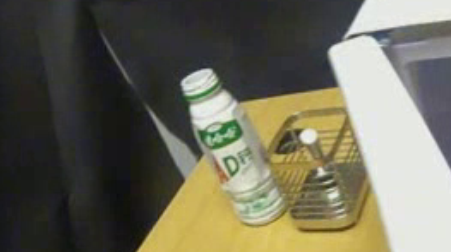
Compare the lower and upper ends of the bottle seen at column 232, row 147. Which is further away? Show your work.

Ends: upper column 194, row 71; lower column 268, row 222
Axis, lower to upper (right, down, forward): (-0.37, -0.87, -0.34)
Result: Lower.

